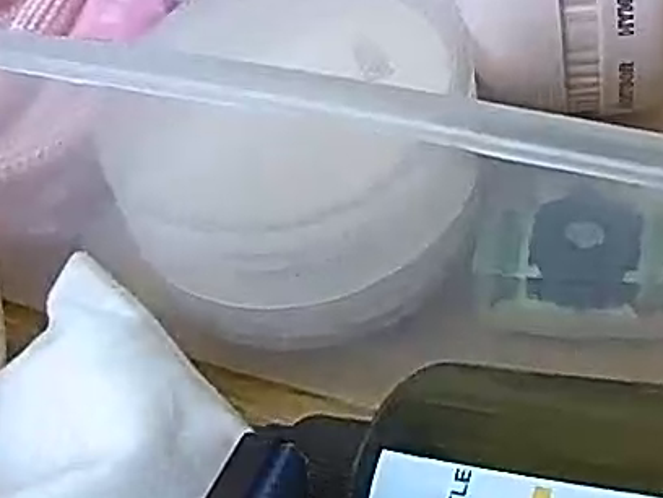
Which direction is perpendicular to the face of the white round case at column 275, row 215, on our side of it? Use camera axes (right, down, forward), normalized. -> [-0.39, 0.79, -0.46]
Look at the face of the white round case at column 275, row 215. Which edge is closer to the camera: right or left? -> The right edge.
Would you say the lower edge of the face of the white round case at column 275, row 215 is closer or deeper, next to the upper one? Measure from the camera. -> Deeper.
